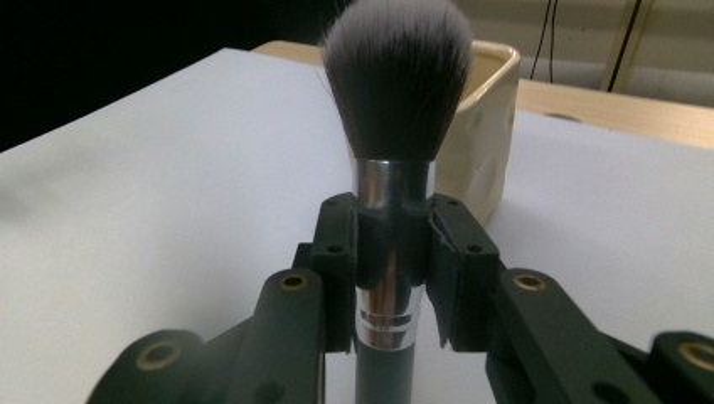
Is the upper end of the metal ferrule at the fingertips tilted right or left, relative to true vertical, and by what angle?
right by 10°
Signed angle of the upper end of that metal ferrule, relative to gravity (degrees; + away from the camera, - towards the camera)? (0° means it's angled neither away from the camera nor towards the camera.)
25
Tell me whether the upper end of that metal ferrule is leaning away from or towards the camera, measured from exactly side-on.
towards
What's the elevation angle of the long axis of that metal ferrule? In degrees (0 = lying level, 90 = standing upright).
63°
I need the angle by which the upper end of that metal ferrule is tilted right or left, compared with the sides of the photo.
right by 1°
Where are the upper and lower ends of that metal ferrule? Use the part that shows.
(x=393, y=161) and (x=389, y=350)
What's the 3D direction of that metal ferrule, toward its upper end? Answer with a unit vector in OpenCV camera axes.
x=-0.01, y=-0.96, z=-0.29
